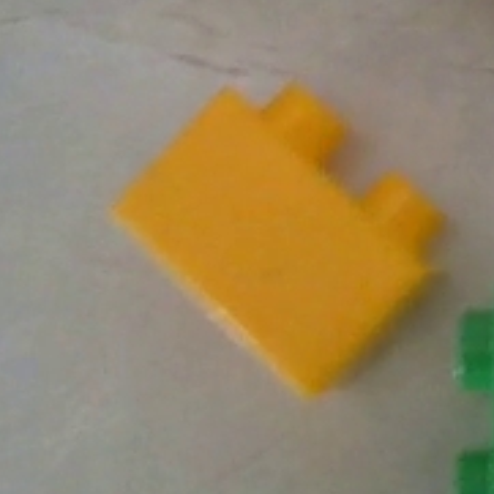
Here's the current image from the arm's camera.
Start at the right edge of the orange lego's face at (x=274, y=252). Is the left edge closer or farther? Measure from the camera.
farther
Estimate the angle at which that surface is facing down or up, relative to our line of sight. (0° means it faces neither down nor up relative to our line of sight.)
6° up
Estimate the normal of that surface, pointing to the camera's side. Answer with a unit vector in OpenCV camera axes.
(-0.28, -0.11, -0.95)
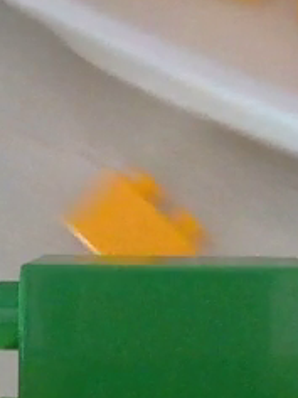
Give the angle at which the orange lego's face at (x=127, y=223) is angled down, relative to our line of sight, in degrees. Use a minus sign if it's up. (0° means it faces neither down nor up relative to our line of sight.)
-11
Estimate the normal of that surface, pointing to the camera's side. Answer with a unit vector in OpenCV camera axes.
(-0.08, -0.23, -0.97)
